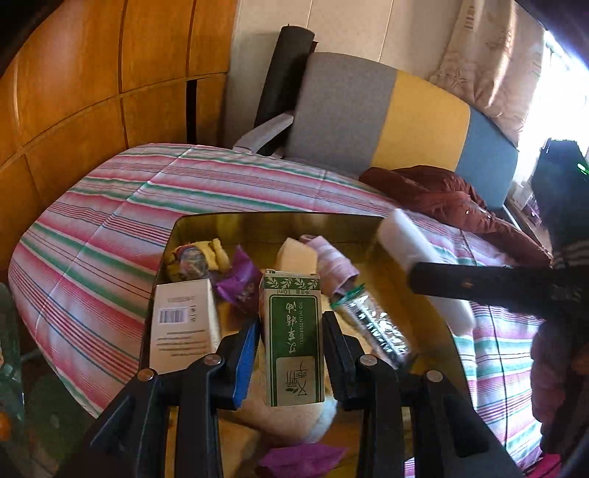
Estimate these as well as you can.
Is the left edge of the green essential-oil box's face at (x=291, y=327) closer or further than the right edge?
closer
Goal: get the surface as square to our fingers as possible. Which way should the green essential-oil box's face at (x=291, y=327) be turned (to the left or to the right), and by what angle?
turn it 14 degrees to the left
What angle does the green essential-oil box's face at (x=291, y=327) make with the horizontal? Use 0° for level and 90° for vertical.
20 degrees
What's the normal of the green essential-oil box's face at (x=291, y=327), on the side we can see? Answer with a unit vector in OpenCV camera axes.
x=0.22, y=-0.43, z=-0.87
